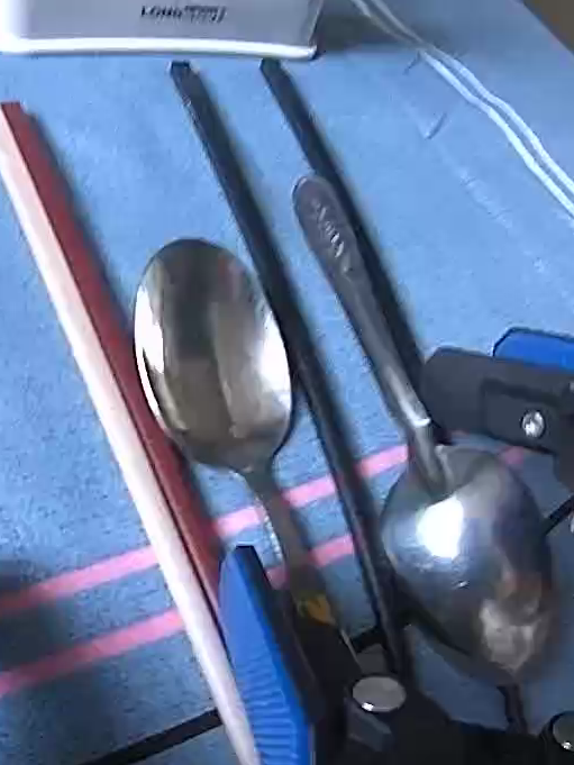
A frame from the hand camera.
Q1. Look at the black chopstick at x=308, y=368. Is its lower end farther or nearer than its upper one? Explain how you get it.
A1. Ends: lower x=406, y=686; upper x=177, y=60
Axis, upper to lower (right, down, forward): (0.29, 0.83, -0.47)
Result: Nearer.

